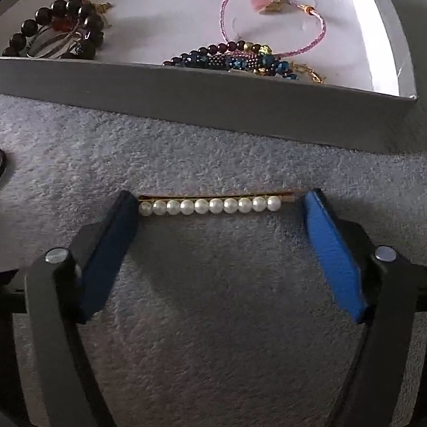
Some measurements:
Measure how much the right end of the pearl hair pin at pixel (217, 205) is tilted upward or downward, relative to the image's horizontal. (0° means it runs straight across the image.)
up by 2 deg
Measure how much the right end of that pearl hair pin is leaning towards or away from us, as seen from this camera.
towards by 2 deg
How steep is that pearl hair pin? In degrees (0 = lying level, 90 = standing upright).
0 deg
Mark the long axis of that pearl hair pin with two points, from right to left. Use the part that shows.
(295, 200) and (138, 205)
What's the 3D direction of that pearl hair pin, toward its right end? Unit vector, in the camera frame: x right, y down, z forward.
[1.00, -0.03, -0.05]
